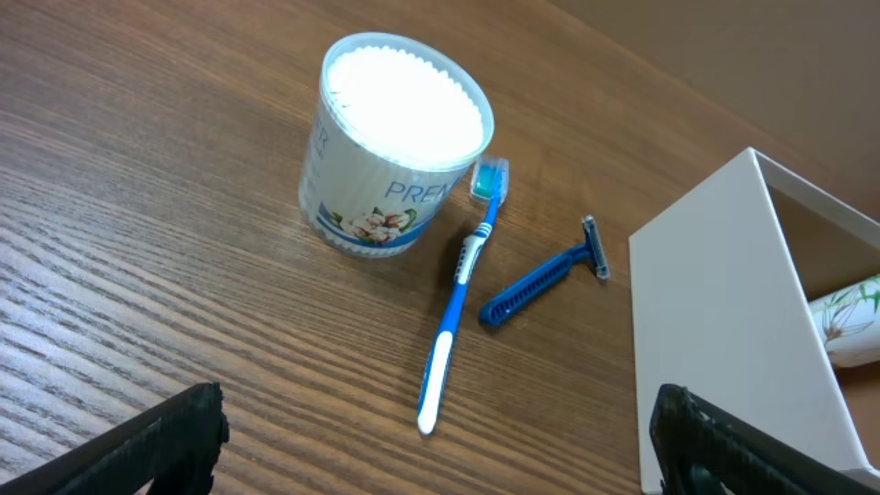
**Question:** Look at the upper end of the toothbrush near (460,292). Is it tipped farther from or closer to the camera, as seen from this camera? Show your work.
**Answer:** Ends: upper (501,158); lower (416,431)
Axis, lower to upper (right, down, forward): x=0.27, y=-0.73, z=0.62
Result: farther

